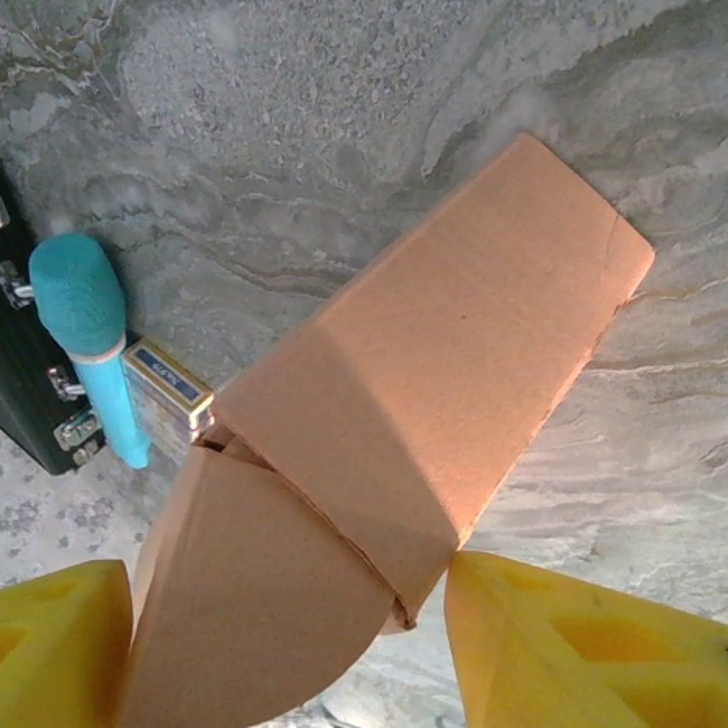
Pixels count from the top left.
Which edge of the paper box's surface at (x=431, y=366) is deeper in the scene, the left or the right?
right
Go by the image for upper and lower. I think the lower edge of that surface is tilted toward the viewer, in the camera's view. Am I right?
yes
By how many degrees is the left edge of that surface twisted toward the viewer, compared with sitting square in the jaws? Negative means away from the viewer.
18
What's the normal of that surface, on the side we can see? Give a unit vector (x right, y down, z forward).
[0.42, -0.37, -0.83]
